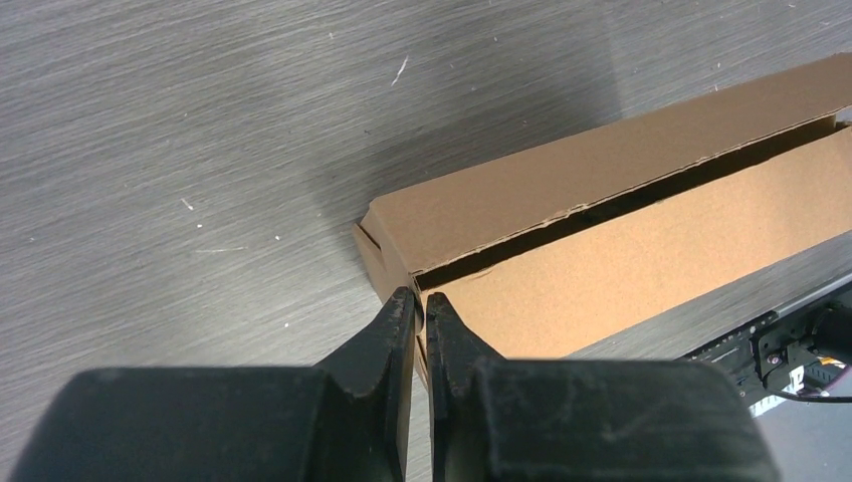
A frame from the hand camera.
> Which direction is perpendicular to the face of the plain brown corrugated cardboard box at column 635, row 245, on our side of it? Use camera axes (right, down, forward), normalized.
(0.26, 0.20, -0.94)
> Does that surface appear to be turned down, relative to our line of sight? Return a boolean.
true
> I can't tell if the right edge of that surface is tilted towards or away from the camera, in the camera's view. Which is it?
away
